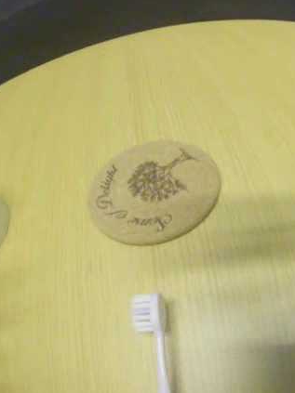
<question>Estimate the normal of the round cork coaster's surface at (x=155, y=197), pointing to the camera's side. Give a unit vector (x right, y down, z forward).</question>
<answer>(-0.27, -0.56, -0.79)</answer>
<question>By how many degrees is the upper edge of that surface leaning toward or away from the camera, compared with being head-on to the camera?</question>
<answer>35° away from the camera.</answer>
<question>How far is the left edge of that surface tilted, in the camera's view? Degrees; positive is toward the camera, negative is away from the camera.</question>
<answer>-17</answer>
